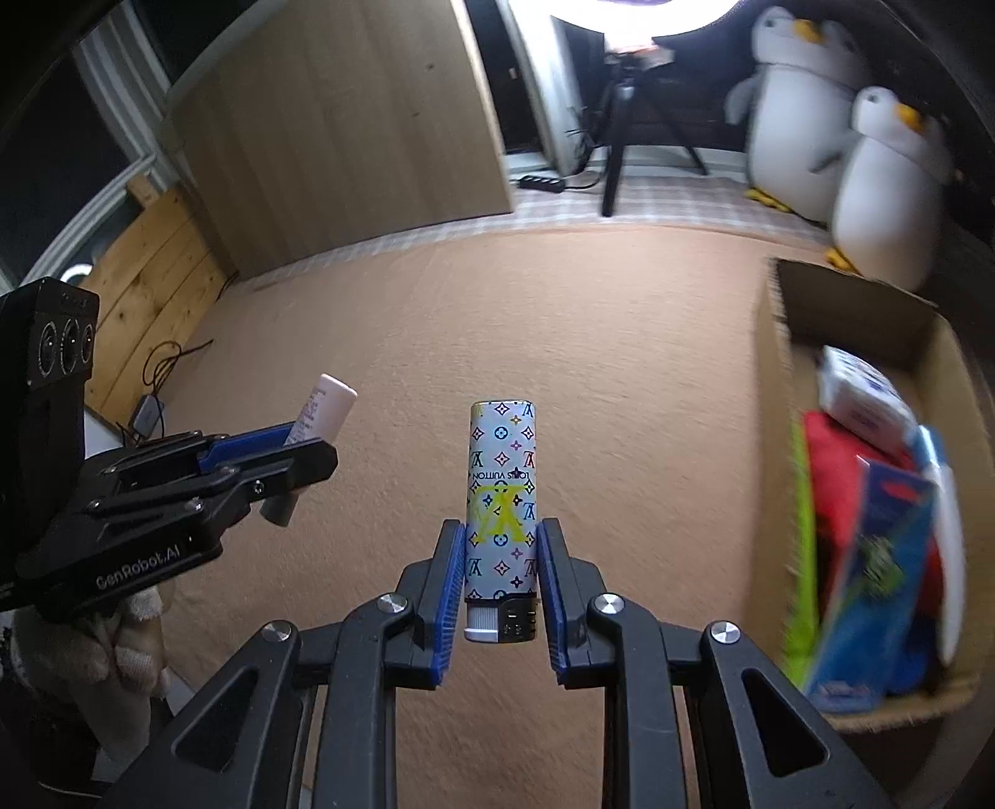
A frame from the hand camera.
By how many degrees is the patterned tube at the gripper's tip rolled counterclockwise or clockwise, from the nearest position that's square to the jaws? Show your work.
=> Ends: upper column 497, row 400; lower column 504, row 642
Axis, lower to upper (right, down, forward): [-0.03, -0.90, 0.43]
Fingers: [0.00, -0.19, 0.98]
Result: 2° counterclockwise
